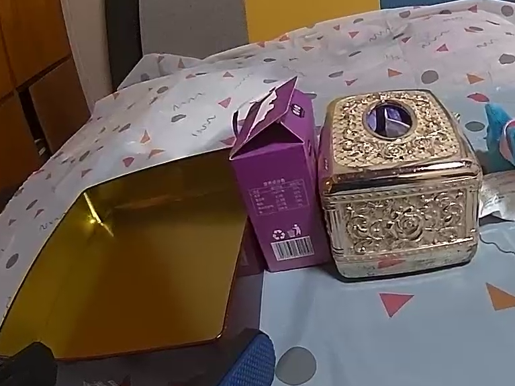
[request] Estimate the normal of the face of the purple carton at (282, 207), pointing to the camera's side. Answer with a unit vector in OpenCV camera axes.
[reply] [-0.08, 0.51, -0.85]
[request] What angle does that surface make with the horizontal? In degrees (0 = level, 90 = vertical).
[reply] 88 degrees
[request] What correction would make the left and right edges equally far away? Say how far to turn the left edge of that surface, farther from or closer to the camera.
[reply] turn it closer to the camera by 2 degrees
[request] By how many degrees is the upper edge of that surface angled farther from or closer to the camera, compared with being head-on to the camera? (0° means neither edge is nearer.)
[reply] closer by 33 degrees
